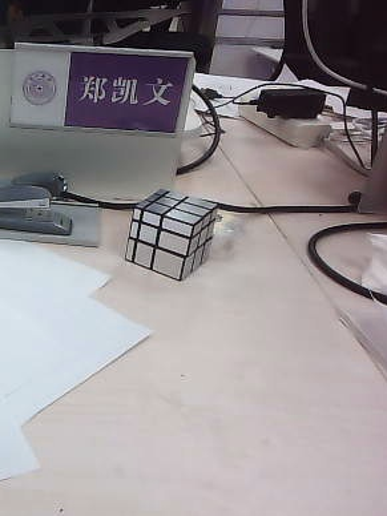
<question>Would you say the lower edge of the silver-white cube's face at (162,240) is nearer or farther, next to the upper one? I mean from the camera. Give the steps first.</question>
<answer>Normal (right, down, forward): x=-0.40, y=0.33, z=-0.86
Result: farther</answer>
